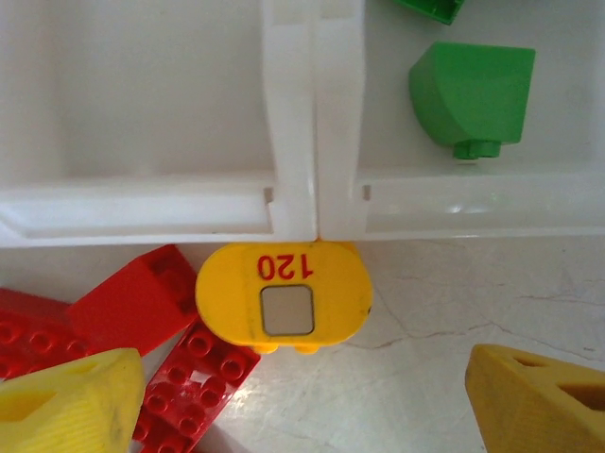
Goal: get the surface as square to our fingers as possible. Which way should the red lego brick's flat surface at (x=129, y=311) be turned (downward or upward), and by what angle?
turn it 20° downward
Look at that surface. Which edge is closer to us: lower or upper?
the upper edge
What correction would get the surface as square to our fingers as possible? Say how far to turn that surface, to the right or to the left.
turn it 5° to the right
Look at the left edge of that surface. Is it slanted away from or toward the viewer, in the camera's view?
away from the viewer
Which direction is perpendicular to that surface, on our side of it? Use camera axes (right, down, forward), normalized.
(-0.09, 0.11, -0.99)
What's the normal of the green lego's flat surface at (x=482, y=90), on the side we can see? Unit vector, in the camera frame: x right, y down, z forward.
(-0.11, 0.15, -0.98)
